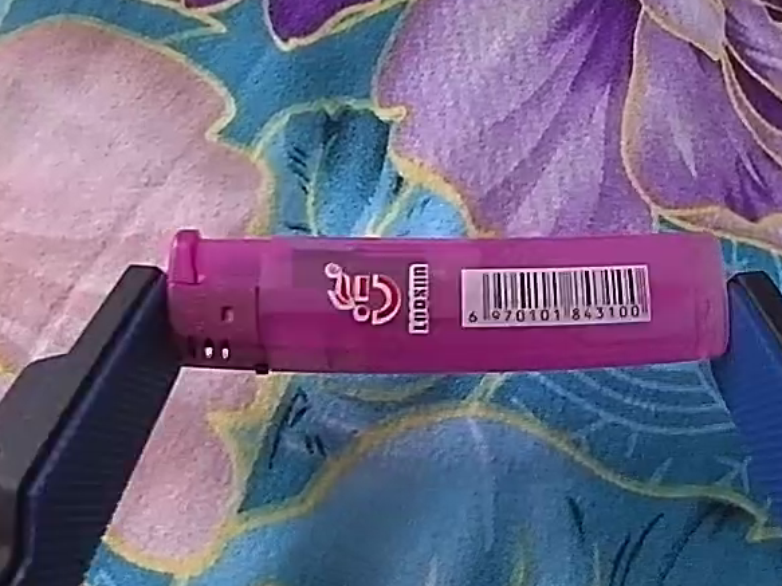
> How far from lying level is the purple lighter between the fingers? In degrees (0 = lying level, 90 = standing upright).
4 degrees.
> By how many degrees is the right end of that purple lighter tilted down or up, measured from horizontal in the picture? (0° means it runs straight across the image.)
Up by 2 degrees.
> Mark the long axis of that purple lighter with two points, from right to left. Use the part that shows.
725,290 and 167,307
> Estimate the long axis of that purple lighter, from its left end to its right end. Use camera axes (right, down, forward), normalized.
[1.00, -0.02, -0.04]
